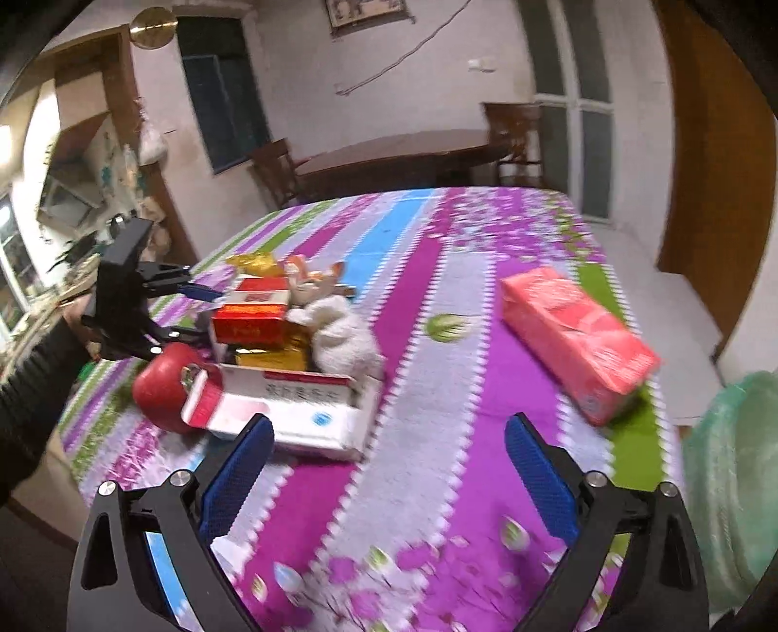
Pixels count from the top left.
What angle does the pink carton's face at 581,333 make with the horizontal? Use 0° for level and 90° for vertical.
1°.
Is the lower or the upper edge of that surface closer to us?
The lower edge.
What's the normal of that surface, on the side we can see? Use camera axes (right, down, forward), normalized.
[-0.18, -0.77, -0.61]
